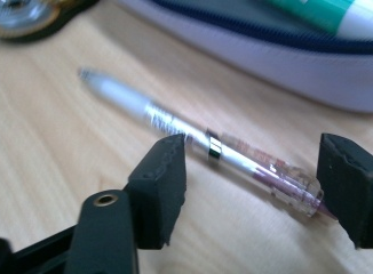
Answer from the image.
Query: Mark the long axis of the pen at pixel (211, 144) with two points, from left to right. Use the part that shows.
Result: (77, 75) and (337, 209)
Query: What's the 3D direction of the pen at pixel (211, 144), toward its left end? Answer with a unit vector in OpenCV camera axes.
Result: [-0.80, -0.43, 0.42]
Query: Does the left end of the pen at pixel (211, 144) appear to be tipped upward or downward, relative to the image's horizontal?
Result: upward
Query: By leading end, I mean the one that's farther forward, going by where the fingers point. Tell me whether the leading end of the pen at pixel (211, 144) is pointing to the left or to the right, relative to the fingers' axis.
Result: to the left
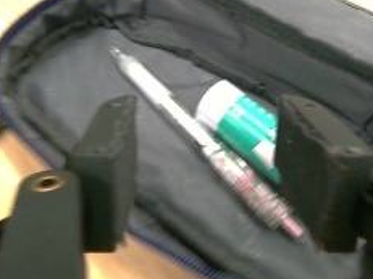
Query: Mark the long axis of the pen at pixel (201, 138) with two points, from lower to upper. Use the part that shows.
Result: (298, 237) and (112, 47)
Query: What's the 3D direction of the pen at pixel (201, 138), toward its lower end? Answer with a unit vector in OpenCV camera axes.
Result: [0.65, 0.68, -0.35]
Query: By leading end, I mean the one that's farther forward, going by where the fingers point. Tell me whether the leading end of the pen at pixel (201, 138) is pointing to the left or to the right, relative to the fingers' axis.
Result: to the left
